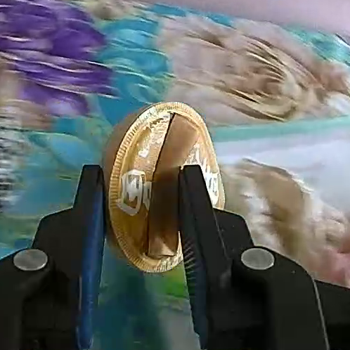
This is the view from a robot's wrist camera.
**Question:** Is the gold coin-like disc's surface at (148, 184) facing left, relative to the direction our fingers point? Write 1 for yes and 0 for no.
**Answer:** 0

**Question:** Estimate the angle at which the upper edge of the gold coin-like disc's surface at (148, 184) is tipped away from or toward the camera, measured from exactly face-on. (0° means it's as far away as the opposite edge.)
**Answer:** 7 degrees toward the camera

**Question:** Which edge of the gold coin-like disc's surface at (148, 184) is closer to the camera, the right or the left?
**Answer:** The left edge

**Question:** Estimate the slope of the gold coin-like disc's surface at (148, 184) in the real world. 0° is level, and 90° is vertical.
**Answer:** 40 degrees

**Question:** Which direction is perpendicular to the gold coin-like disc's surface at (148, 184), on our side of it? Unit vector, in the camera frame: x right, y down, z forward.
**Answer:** (0.66, 0.07, -0.75)

